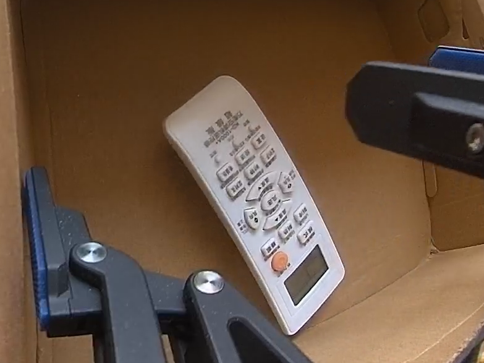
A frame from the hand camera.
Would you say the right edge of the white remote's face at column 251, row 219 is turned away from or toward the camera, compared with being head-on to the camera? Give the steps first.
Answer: Normal (right, down, forward): [0.50, -0.06, -0.86]
Result: away from the camera
